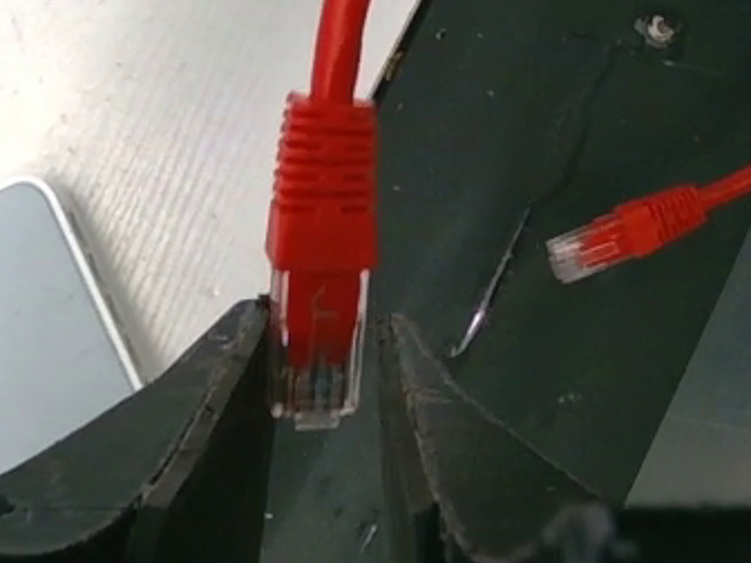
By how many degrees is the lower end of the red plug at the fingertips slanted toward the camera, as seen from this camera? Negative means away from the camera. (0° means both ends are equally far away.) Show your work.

Ends: lower [318, 428]; upper [325, 95]
Axis, upper to lower (right, down, forward): (-0.03, 0.97, 0.24)
Result: -13

